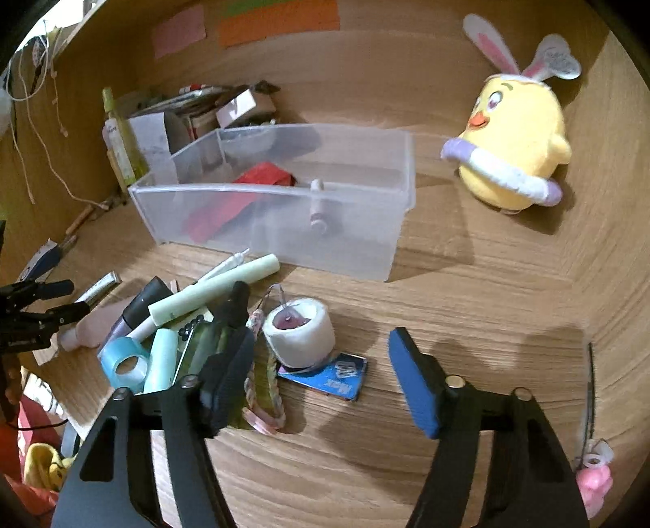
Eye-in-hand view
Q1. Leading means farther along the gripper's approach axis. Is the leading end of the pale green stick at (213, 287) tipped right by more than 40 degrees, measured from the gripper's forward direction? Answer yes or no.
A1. yes

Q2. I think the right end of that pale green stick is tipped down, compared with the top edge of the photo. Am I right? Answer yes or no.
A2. no

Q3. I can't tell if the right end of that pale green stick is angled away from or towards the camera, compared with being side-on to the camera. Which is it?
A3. away from the camera

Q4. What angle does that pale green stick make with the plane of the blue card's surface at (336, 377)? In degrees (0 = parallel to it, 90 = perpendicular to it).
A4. 10 degrees

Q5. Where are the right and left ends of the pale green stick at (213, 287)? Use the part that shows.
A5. (277, 258) and (151, 318)

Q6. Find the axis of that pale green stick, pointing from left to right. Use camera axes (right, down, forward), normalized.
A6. [0.72, -0.38, 0.58]

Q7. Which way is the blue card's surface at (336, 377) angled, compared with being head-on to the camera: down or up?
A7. up

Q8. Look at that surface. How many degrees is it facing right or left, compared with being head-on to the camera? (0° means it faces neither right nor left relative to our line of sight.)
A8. 0 degrees

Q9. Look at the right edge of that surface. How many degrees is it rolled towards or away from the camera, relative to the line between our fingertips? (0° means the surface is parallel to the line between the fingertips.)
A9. towards the camera by 4 degrees

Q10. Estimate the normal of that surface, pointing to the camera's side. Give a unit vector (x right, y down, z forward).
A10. [-0.04, -0.71, -0.71]

